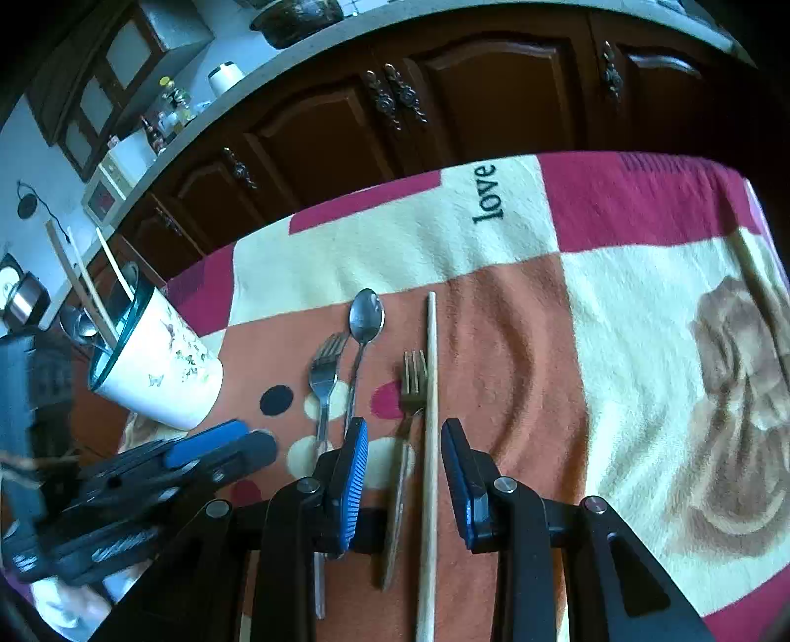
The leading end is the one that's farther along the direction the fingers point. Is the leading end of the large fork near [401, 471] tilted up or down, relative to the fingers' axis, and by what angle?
43° up
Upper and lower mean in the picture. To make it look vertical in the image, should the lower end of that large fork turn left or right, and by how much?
turn it 8° right
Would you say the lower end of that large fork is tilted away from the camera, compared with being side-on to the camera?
no
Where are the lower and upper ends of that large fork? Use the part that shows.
[383, 590] and [417, 349]
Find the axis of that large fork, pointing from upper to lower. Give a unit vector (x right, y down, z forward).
(-0.14, 0.78, -0.61)
